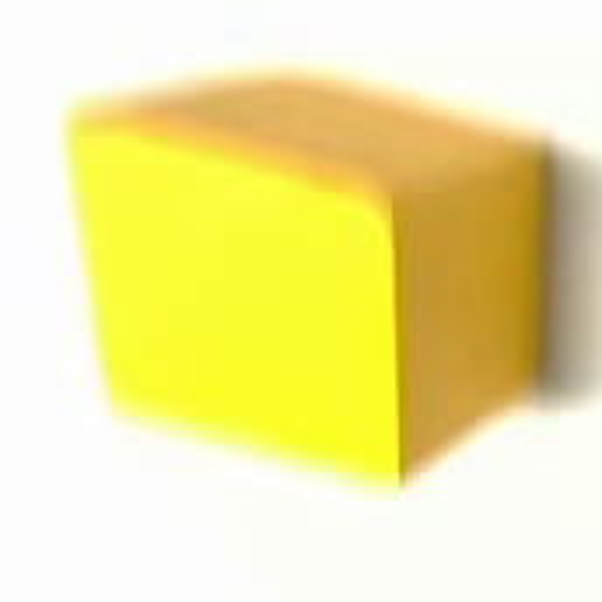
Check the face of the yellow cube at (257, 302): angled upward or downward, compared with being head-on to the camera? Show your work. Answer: Normal (right, down, forward): (-0.56, 0.28, -0.78)
Result: Downward.
